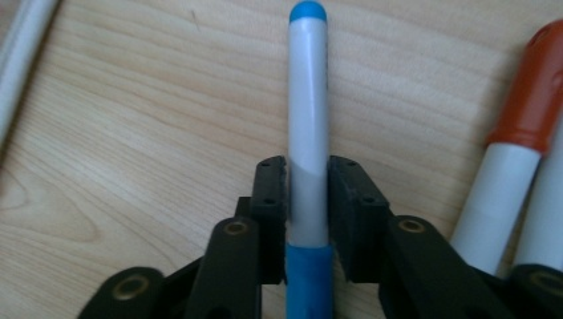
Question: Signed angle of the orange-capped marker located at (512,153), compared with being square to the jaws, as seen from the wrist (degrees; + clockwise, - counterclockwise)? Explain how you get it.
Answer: Ends: upper (561,20); lower (473,266)
Axis, lower to upper (right, down, forward): (0.31, -0.95, -0.02)
Fingers: (-0.01, -0.31, 0.95)
Result: 19

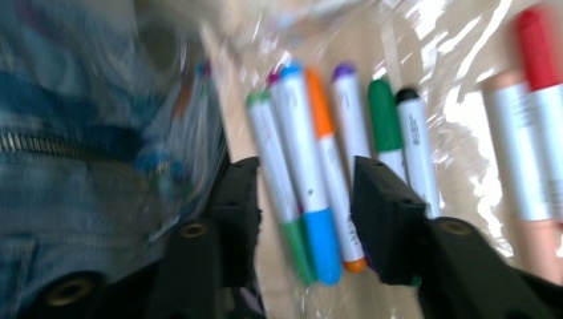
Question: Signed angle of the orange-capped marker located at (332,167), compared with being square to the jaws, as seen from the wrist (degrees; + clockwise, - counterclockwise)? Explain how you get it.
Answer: Ends: upper (311,67); lower (355,272)
Axis, lower to upper (right, down, forward): (-0.21, -0.98, 0.00)
Fingers: (-0.01, -0.31, 0.95)
Result: -13

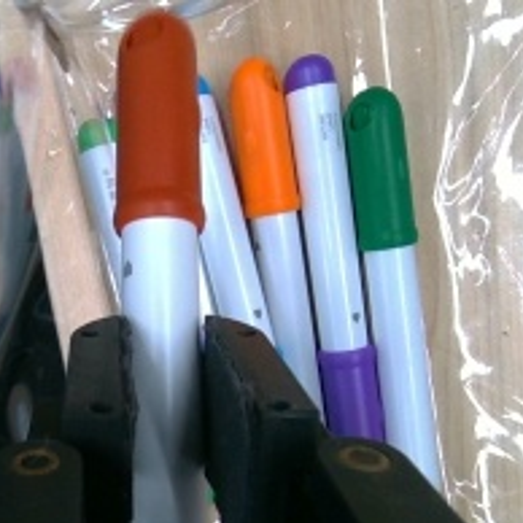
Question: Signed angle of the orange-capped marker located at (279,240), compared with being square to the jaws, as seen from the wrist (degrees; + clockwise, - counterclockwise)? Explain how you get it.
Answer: Ends: upper (247,59); lower (308,412)
Axis, lower to upper (right, down, forward): (-0.18, -0.98, -0.07)
Fingers: (-0.24, -0.21, 0.95)
Result: -12

